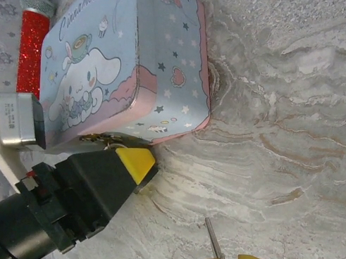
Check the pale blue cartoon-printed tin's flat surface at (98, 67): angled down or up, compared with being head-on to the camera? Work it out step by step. Normal (right, down, forward): (-0.75, -0.16, -0.64)
Result: Up.
